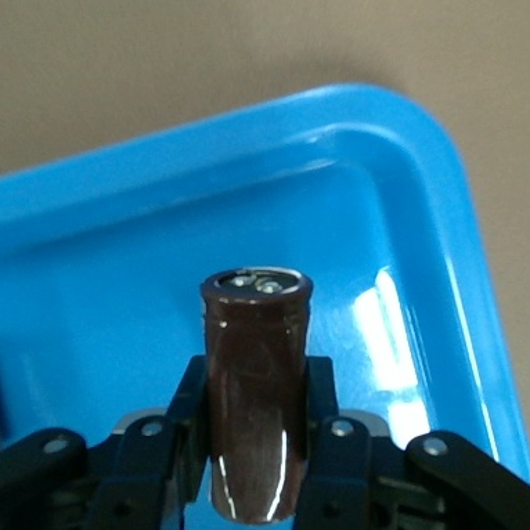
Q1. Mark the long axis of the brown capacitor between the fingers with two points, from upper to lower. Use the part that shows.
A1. <258, 267> and <256, 523>

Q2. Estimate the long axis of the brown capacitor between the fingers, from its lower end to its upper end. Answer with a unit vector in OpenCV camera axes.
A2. (0.01, -0.98, -0.19)

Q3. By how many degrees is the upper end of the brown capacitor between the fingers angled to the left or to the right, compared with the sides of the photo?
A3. 0 deg.

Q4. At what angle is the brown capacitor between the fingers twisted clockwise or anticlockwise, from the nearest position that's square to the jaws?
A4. 2 deg clockwise.

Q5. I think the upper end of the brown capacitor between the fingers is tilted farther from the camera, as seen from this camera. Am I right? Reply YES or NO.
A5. NO

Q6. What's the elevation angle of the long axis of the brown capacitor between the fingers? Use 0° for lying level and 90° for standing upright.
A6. 1 deg.

